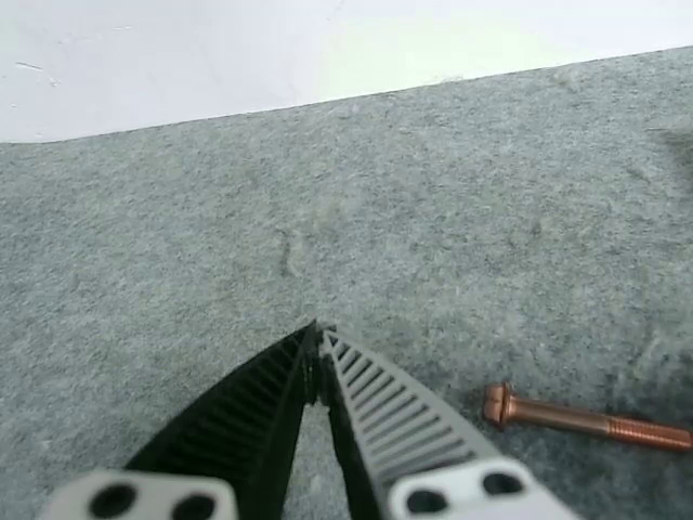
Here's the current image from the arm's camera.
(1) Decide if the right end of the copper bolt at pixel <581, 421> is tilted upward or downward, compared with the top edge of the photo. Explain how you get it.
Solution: Ends: right <692, 441>; left <485, 403>
Result: Down
